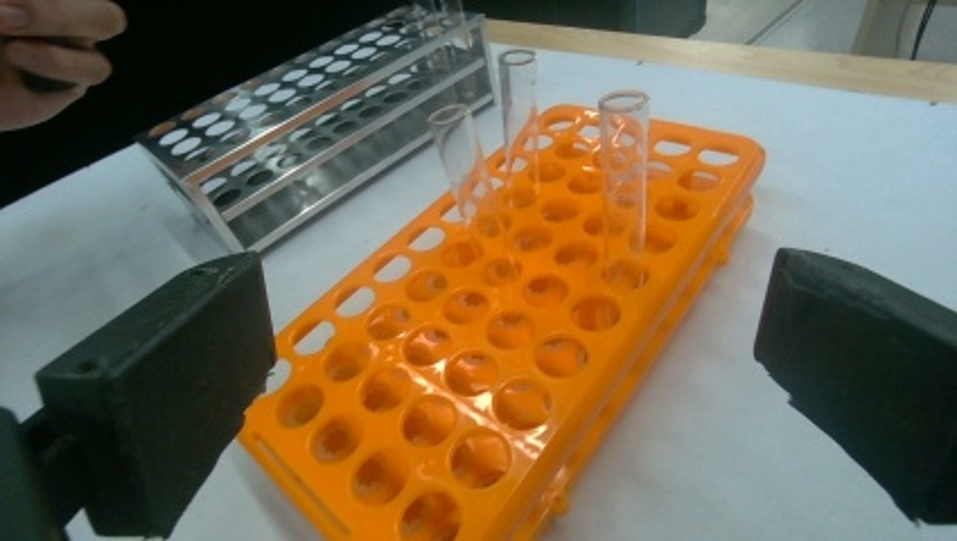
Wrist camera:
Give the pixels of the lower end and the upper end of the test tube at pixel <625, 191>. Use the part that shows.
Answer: <621, 286> and <628, 90>
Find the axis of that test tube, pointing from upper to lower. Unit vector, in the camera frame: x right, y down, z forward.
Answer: [0.15, 0.77, 0.62]
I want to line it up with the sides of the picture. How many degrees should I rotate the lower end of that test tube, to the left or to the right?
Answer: Turn it right by 2°
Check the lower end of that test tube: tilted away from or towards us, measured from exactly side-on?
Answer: Away
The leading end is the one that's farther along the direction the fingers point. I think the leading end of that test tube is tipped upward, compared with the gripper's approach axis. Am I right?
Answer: No
